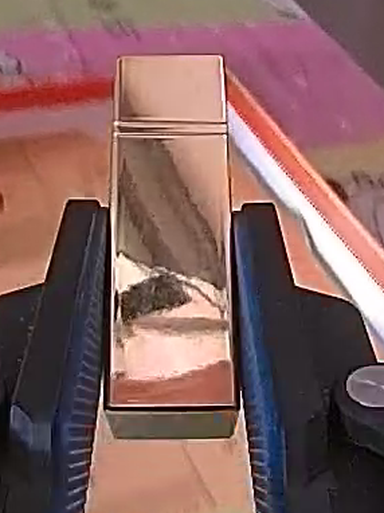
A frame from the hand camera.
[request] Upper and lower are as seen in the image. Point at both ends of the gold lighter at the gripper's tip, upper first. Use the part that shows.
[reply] column 167, row 56 and column 175, row 438
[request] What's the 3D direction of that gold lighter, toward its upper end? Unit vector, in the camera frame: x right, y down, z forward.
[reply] [-0.03, -0.90, 0.43]
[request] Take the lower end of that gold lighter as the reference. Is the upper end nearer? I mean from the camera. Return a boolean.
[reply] false
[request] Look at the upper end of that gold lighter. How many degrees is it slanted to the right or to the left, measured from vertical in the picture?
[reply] to the left by 1°
